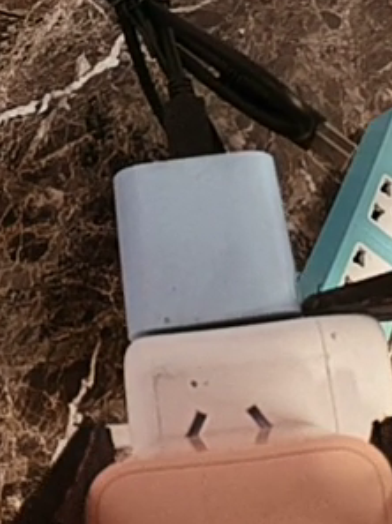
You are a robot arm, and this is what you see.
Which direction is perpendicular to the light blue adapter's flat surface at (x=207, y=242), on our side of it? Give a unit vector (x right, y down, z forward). x=-0.02, y=-0.24, z=-0.97
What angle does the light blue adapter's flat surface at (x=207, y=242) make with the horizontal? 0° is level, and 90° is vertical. 24 degrees
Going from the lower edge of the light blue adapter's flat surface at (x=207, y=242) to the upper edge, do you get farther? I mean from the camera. Yes
